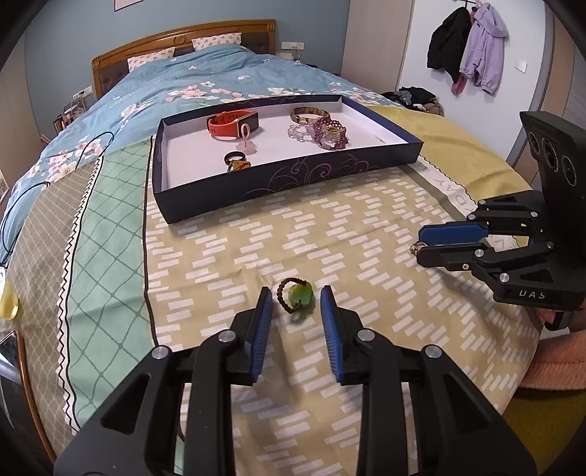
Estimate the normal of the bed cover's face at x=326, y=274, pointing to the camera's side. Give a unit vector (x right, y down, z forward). (0.06, -0.64, -0.77)
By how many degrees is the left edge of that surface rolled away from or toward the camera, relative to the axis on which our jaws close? toward by 3 deg
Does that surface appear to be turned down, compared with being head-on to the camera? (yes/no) no
